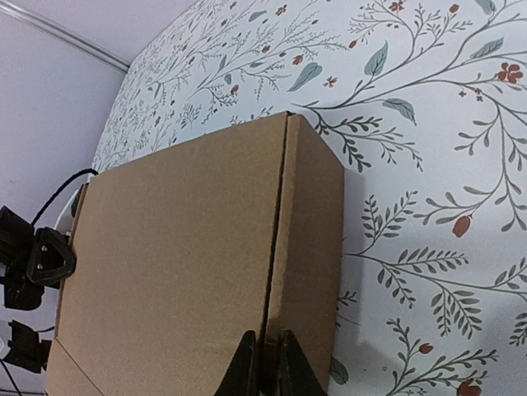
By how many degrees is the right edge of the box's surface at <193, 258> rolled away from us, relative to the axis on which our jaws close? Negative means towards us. -33
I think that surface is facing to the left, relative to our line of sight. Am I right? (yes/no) Yes
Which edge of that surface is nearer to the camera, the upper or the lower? Lower
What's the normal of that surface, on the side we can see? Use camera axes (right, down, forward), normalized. (-0.56, -0.34, -0.76)
